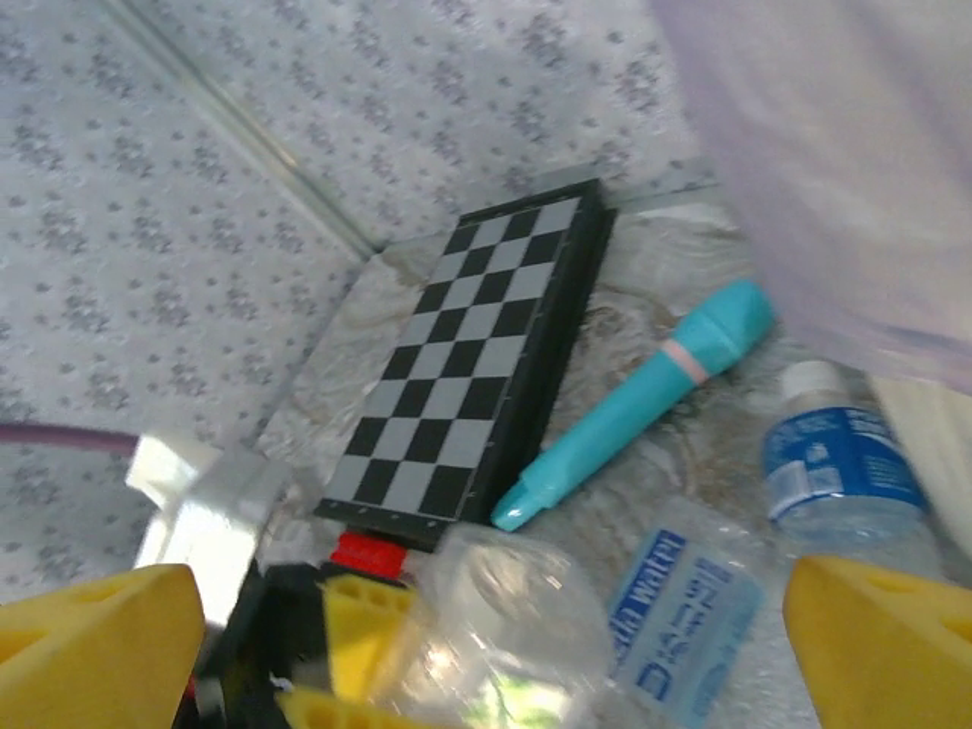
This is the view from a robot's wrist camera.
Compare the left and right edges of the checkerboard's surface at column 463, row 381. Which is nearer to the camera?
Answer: the right edge
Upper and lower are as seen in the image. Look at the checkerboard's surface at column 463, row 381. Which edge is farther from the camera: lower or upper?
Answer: the upper edge
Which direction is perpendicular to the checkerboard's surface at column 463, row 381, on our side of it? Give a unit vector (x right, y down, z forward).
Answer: x=-0.56, y=-0.55, z=-0.61
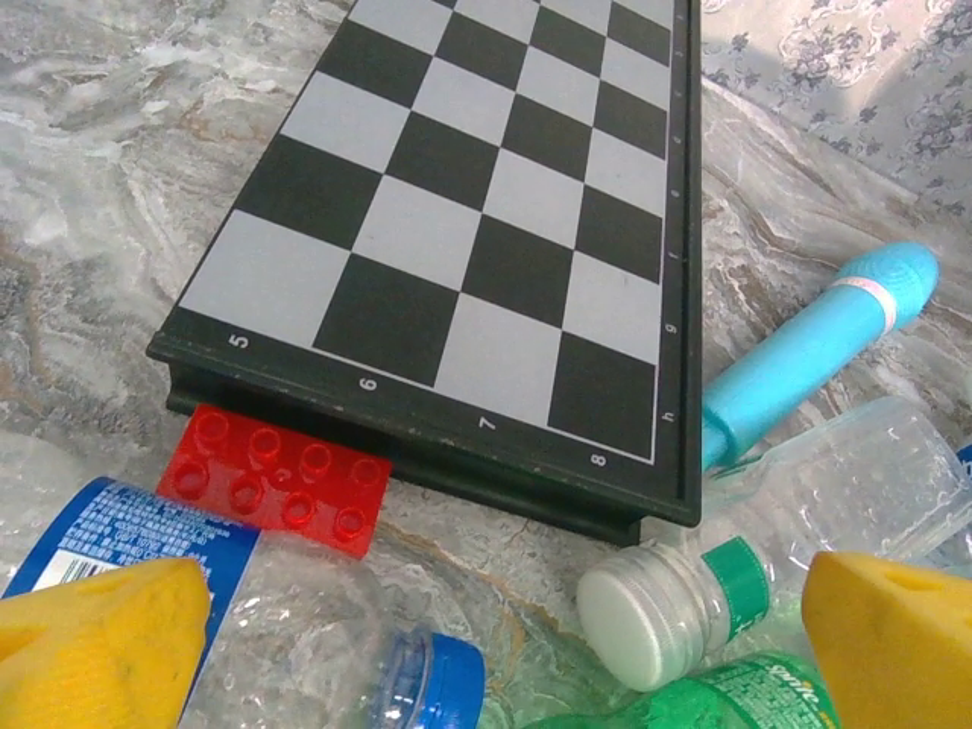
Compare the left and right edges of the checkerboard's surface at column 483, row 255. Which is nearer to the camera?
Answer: the left edge
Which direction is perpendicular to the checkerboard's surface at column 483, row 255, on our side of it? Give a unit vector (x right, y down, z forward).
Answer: x=0.32, y=-0.44, z=-0.84
